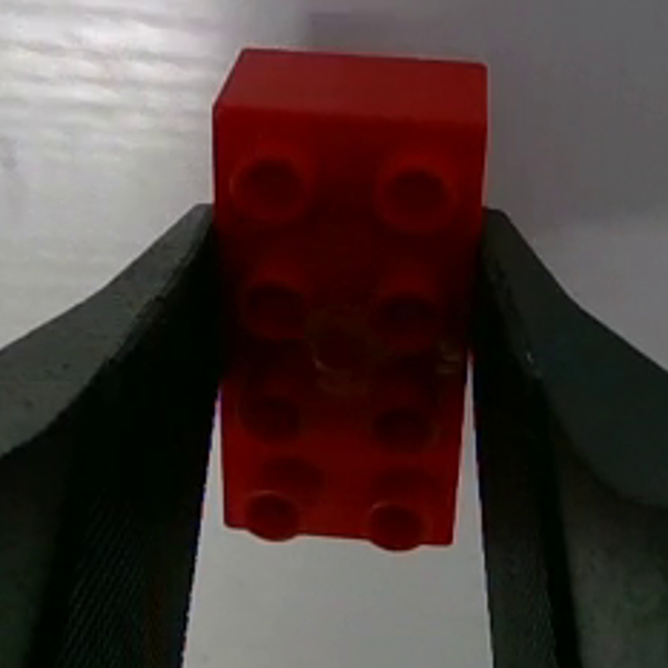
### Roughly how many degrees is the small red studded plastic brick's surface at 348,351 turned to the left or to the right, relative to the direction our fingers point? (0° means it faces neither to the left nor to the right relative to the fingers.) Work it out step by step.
Normal (right, down, forward): (-0.11, 0.55, -0.83)
Fingers: (0.04, -0.89, 0.46)
Result: 4° to the left

